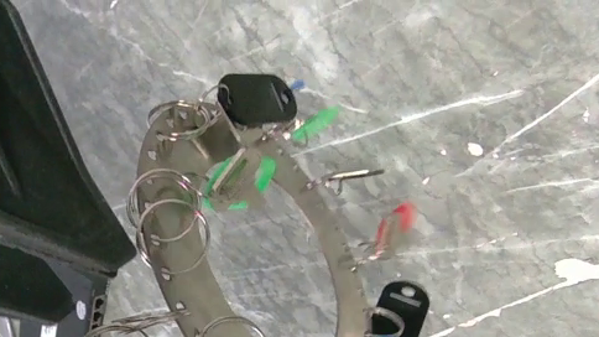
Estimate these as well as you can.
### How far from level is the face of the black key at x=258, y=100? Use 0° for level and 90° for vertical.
81°

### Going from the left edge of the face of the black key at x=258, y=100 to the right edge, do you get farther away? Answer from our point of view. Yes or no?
Yes

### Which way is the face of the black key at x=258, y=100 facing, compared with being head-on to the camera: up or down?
Up

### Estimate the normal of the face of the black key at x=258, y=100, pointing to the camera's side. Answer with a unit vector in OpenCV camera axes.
(0.72, -0.42, -0.55)

